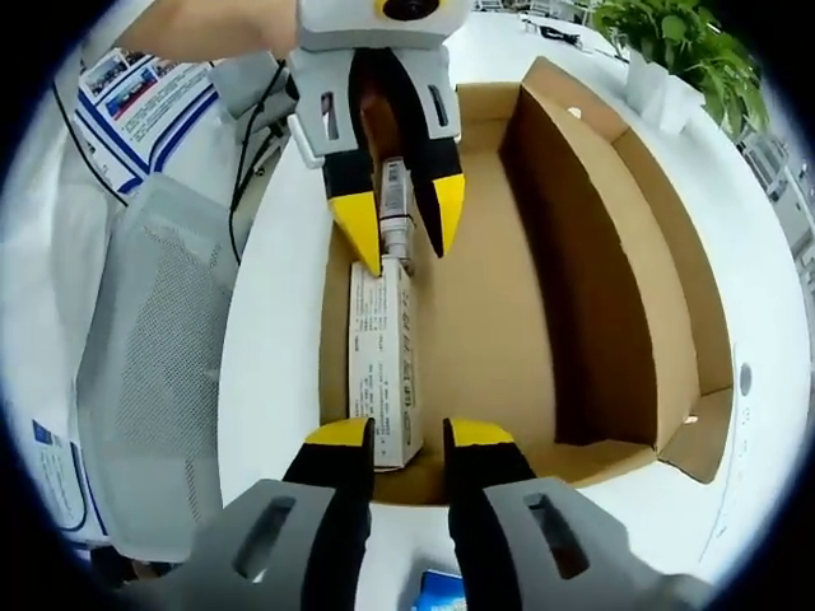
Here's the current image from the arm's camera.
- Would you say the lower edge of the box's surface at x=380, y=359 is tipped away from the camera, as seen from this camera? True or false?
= false
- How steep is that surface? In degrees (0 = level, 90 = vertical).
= 4°
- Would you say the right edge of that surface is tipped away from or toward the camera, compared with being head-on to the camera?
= toward the camera
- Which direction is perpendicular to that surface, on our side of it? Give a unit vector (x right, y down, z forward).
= (-0.14, -0.35, -0.93)
